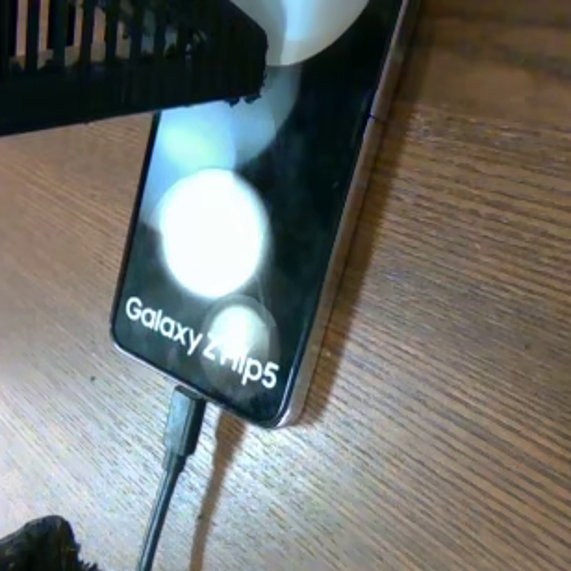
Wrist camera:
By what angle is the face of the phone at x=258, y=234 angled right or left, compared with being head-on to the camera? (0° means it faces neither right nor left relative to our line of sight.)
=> left by 42 degrees
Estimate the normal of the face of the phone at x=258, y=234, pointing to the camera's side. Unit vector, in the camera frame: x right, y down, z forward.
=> x=-0.63, y=-0.05, z=-0.77
